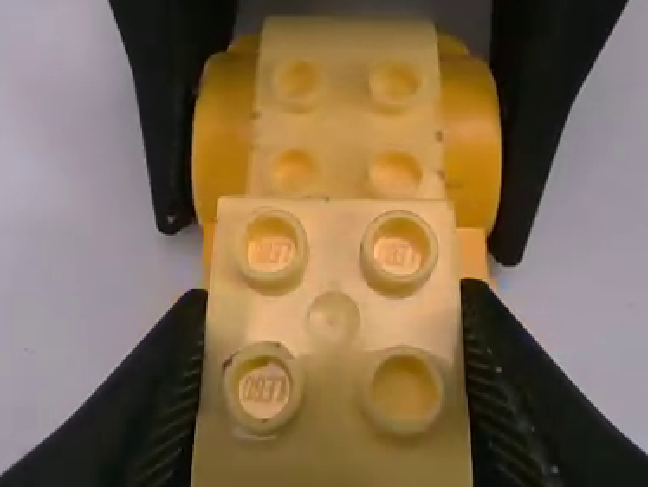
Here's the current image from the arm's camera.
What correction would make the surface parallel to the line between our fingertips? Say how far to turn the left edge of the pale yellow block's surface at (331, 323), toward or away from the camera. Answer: Turn it toward the camera by 1 degree
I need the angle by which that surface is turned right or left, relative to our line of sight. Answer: Left by 1 degree
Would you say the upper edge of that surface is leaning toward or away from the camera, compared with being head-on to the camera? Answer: Away from the camera
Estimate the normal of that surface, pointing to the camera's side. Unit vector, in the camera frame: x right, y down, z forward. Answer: x=-0.03, y=-0.25, z=-0.97
